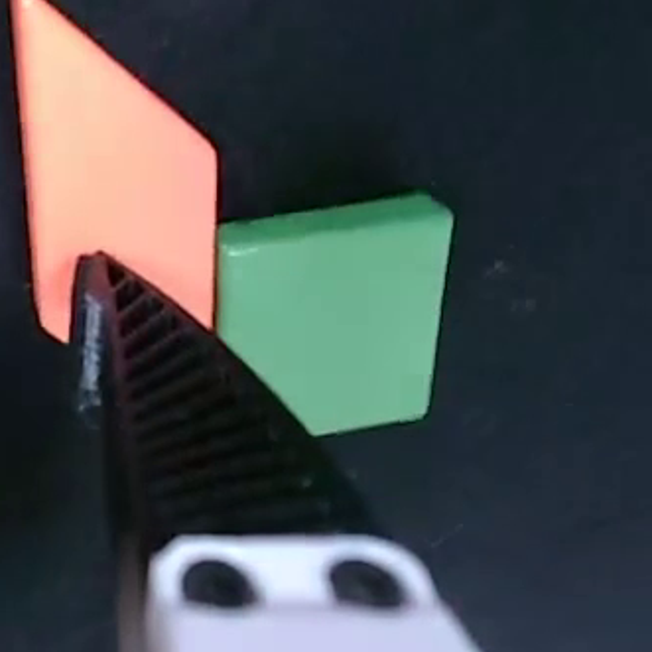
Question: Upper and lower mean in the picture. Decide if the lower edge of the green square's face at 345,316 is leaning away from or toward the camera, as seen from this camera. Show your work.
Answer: Normal (right, down, forward): (0.43, 0.48, -0.77)
Result: Away

